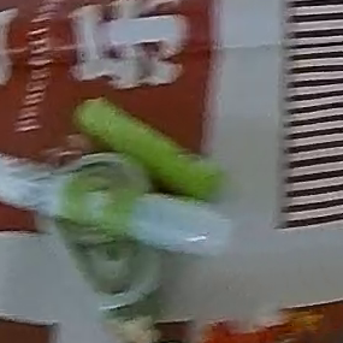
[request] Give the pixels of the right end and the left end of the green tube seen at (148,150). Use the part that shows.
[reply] (218,193) and (79,104)
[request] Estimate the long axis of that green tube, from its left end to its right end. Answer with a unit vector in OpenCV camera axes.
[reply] (0.74, 0.43, -0.52)
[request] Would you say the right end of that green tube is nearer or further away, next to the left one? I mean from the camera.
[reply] Nearer
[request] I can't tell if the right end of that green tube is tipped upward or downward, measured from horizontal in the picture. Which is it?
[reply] Down
